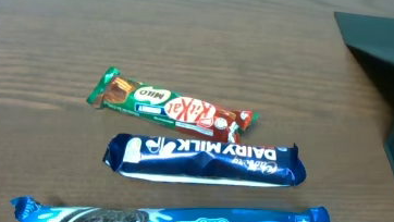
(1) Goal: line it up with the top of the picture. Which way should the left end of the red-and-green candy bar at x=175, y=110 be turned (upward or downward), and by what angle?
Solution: Turn it 17° down.
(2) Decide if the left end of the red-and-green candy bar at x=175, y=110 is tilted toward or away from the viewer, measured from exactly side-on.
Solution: Away.
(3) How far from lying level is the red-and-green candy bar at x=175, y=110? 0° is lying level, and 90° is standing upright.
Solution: 0°.
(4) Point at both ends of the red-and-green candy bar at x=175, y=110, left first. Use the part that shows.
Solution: x=91, y=84 and x=251, y=134
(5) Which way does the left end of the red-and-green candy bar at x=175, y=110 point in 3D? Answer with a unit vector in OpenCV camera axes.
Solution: (-0.92, -0.28, 0.27)
